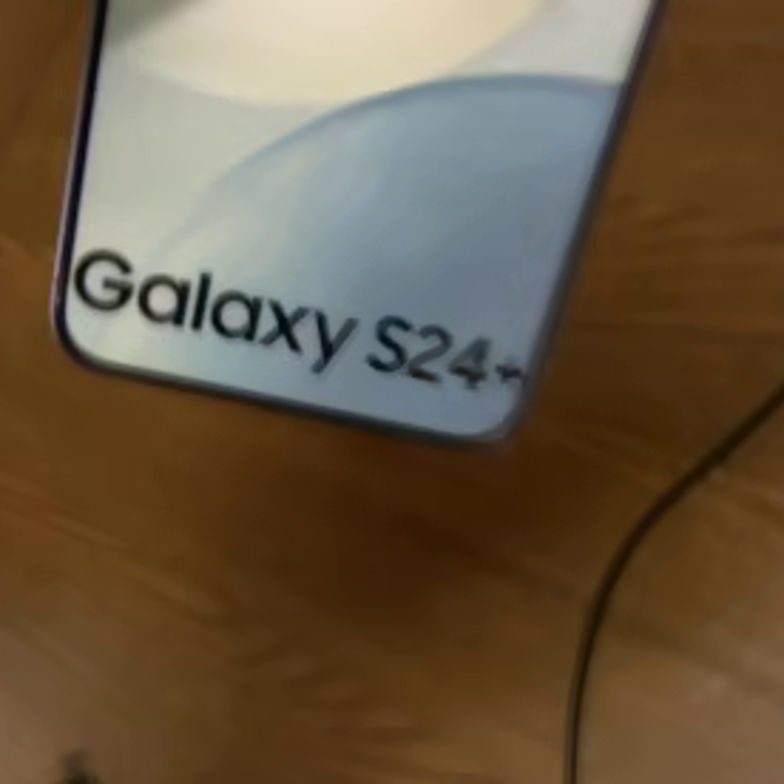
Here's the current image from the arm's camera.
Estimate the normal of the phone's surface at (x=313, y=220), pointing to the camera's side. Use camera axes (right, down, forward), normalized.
[0.11, 0.26, -0.96]
